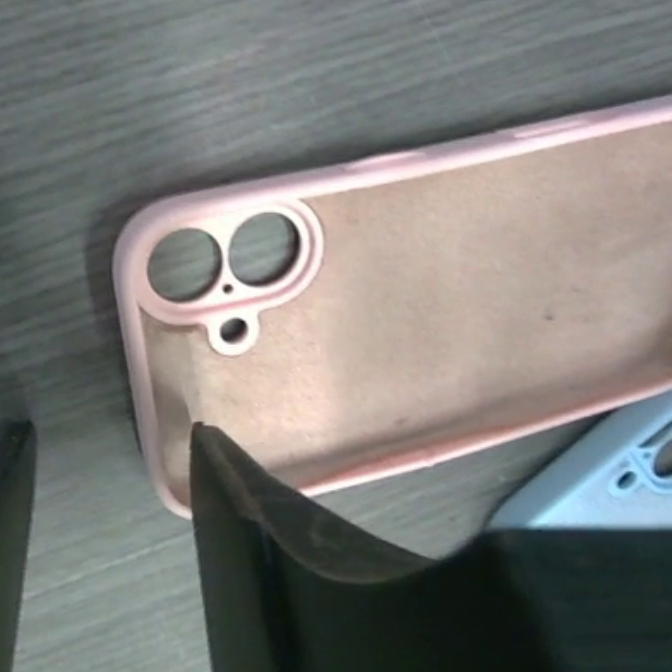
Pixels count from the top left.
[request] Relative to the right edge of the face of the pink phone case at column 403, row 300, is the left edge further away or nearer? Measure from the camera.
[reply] nearer
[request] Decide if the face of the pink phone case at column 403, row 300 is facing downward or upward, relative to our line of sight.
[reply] down
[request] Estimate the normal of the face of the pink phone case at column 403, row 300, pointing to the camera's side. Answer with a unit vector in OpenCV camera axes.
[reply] [0.47, 0.39, -0.79]
